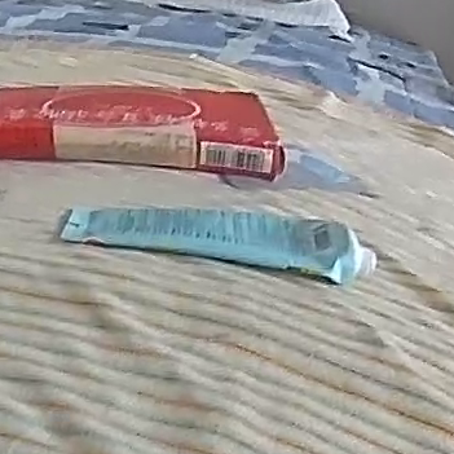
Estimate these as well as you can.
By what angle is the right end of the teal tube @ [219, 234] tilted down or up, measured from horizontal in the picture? 6 degrees down
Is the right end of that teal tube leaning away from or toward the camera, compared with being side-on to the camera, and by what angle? 0 degrees
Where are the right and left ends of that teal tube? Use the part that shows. [375, 258] and [61, 226]
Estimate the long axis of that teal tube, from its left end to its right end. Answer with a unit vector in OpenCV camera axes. x=1.00, y=0.05, z=0.00
